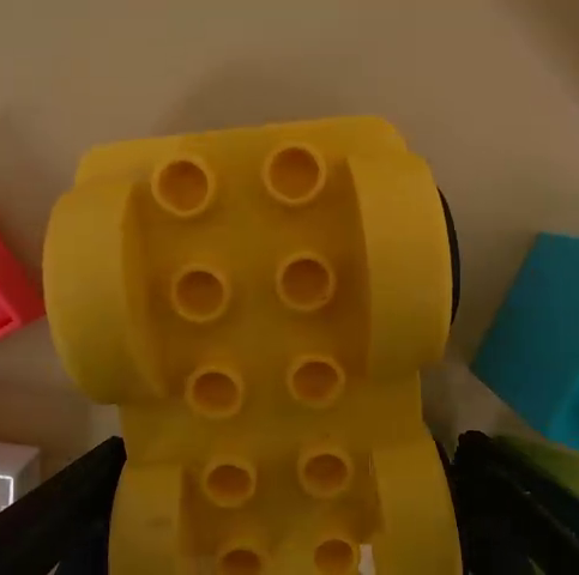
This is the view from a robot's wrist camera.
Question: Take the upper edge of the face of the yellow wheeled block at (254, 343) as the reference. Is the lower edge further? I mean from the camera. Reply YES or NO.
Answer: YES

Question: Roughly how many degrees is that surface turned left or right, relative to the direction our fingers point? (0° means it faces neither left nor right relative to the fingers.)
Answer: 1 deg right

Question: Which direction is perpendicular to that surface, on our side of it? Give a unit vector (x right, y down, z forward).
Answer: [0.01, 0.18, -0.98]

